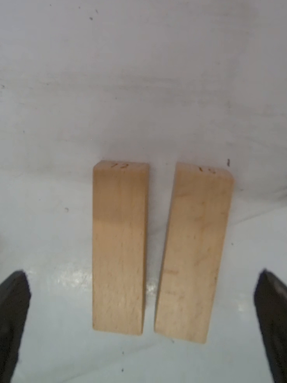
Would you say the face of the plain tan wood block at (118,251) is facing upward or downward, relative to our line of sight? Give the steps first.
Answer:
Normal (right, down, forward): x=-0.10, y=0.32, z=-0.94
Result: down
